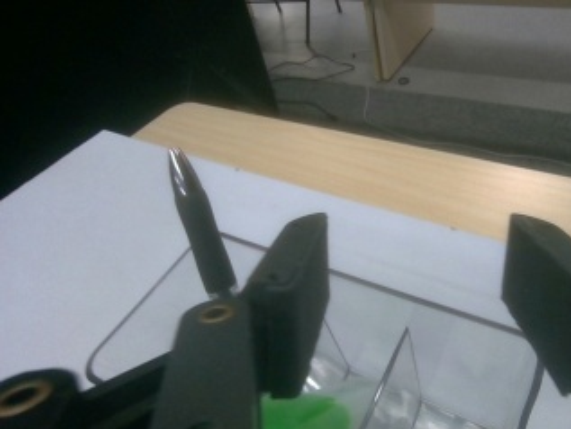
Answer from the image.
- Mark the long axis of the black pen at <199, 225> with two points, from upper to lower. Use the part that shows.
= <173, 148> and <224, 298>
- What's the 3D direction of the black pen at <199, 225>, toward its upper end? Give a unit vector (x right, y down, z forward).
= [-0.26, -0.94, -0.21]
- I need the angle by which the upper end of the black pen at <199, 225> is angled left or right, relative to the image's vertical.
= Left by 19 deg.
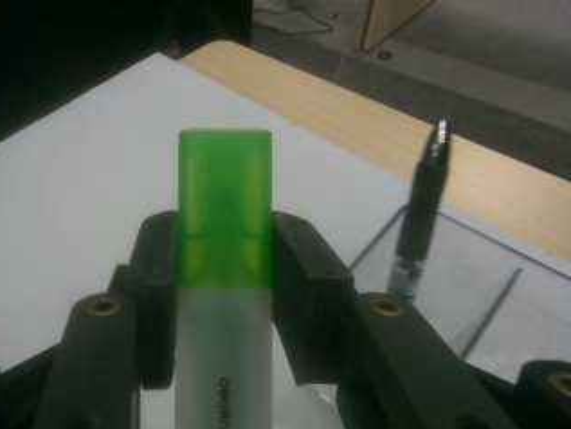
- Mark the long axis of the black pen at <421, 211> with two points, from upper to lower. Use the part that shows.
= <444, 119> and <398, 297>
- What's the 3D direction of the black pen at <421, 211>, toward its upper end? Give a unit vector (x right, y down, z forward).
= [0.11, -0.93, -0.36]
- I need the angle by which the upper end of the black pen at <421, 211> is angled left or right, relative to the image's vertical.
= Right by 15 deg.
